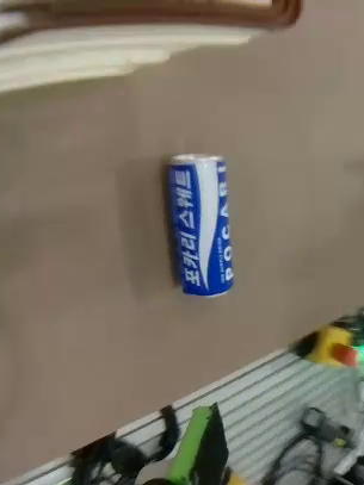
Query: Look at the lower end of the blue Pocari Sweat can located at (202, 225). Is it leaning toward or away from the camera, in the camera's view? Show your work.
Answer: Ends: lower (206, 296); upper (199, 153)
Axis, upper to lower (right, down, forward): x=0.07, y=0.96, z=0.26
Result: Away
